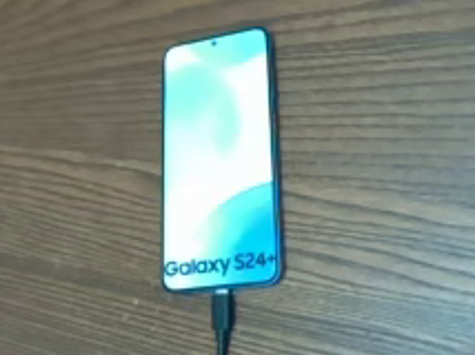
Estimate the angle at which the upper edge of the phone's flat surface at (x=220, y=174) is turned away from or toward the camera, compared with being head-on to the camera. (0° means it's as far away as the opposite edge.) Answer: away from the camera by 14°
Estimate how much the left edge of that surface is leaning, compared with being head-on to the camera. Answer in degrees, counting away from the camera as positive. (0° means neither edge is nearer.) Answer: 28
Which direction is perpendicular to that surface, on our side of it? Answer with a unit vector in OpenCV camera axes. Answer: (-0.43, -0.21, -0.88)
